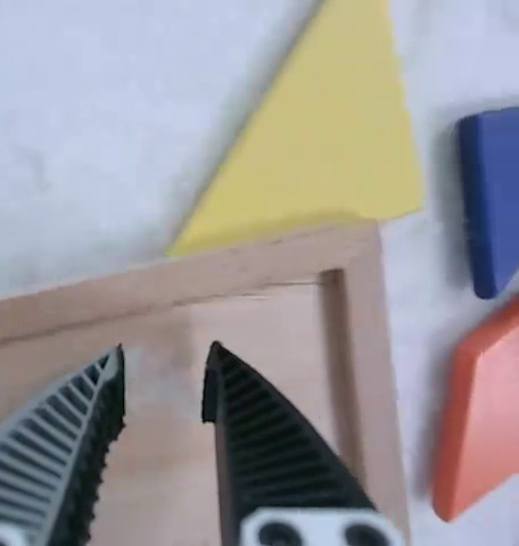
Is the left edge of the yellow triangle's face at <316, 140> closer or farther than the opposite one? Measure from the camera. Closer.
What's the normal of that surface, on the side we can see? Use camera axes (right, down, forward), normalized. x=0.21, y=0.24, z=-0.95
